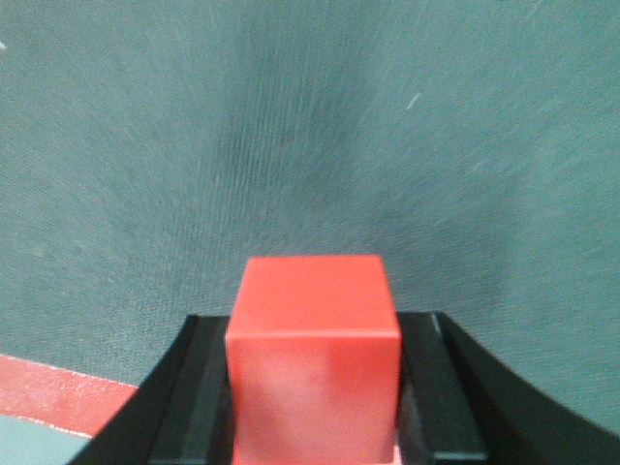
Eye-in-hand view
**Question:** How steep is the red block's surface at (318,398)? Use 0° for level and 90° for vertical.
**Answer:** 24 degrees

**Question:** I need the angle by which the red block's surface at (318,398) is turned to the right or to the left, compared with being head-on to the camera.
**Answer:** right by 1 degree

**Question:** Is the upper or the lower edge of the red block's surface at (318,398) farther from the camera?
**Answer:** lower

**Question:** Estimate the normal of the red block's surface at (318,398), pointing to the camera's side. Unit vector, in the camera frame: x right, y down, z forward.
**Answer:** x=0.00, y=0.45, z=-0.89

